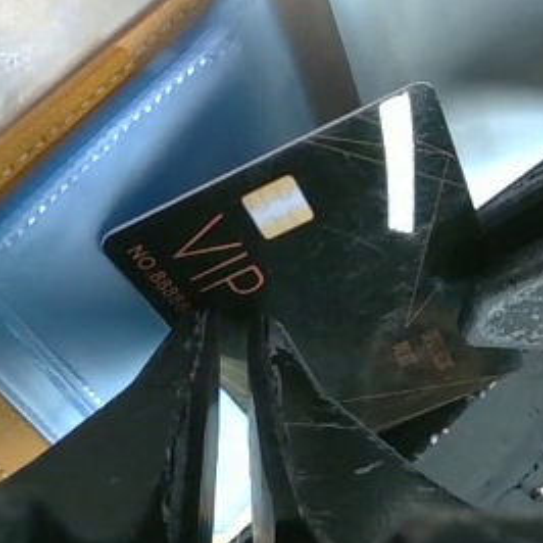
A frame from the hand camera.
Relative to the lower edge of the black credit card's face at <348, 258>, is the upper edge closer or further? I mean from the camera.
Closer
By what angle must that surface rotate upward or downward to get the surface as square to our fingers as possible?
Turn it 20 degrees downward
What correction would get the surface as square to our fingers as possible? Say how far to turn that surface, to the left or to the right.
Turn it 13 degrees to the left
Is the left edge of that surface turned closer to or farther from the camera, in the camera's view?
Closer to the camera
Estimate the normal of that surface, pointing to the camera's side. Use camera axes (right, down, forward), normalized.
x=0.25, y=0.53, z=-0.81
